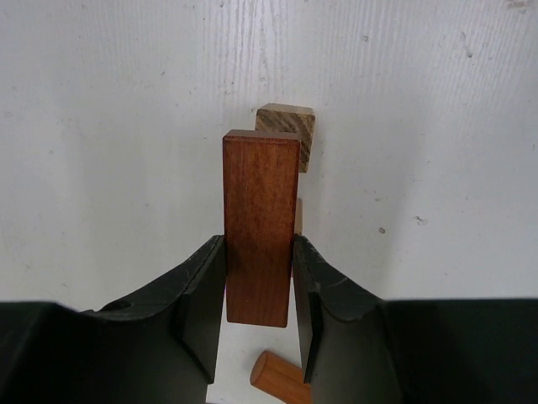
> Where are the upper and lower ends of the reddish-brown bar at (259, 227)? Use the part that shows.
(265, 131) and (253, 326)
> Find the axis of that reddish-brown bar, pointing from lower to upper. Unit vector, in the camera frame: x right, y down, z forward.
x=0.07, y=-0.91, z=-0.40
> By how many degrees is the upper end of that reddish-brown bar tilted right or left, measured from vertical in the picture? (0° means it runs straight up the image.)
Right by 4 degrees
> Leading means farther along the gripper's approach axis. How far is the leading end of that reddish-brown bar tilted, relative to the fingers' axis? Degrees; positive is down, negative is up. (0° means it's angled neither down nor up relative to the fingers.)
-64
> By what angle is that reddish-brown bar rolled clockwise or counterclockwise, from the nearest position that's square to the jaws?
Clockwise by 5 degrees
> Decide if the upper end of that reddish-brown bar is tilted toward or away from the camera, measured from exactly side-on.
Toward
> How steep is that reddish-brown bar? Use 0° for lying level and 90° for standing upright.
4 degrees
